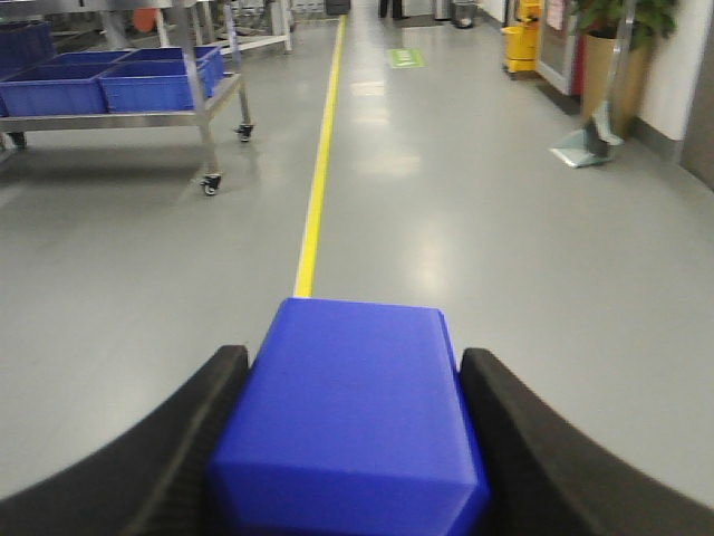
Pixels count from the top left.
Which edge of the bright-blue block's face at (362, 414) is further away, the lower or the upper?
the upper edge
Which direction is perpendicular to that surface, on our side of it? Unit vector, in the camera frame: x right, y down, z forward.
[0.01, -0.91, -0.41]
